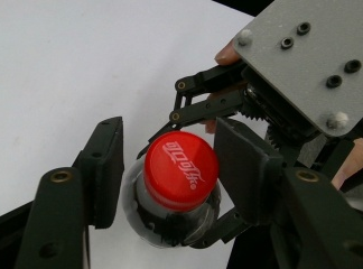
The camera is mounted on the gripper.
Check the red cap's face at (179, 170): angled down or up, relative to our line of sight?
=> Up.
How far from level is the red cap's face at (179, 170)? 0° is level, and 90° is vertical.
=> 4 deg.
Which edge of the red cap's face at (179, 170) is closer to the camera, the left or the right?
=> The left edge.
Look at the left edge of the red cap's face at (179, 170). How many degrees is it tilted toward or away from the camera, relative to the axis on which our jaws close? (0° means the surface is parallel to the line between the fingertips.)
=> 4 deg toward the camera.
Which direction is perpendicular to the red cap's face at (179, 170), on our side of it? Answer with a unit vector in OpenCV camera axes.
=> x=0.18, y=-0.45, z=-0.87
